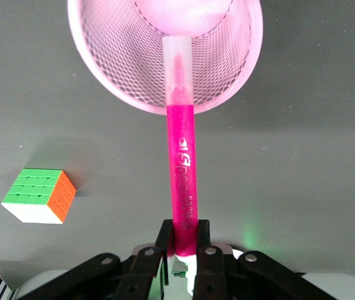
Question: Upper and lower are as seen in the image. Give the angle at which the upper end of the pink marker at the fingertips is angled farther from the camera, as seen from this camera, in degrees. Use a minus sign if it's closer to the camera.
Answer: -13

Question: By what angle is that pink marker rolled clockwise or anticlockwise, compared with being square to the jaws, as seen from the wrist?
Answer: 1° anticlockwise

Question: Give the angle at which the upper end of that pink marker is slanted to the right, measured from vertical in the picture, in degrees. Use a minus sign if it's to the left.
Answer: -3

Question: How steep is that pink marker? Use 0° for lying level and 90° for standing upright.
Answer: 37°

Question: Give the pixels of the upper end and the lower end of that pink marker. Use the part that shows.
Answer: (176, 36) and (187, 255)

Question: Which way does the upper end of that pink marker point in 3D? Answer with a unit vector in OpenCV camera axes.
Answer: [-0.05, -0.98, -0.20]

